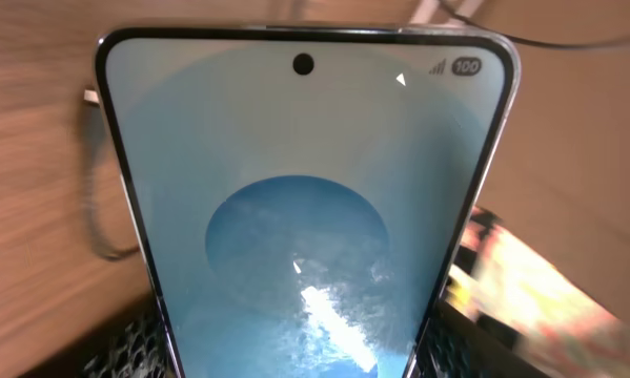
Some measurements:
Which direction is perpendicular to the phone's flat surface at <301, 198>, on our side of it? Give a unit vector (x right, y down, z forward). [0.04, 0.45, -0.89]
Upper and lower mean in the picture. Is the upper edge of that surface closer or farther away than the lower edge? Closer
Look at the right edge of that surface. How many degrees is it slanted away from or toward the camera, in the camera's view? 0°
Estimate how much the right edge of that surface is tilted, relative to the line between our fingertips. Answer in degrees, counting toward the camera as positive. 0
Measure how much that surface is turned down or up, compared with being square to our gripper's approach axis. Down by 1°
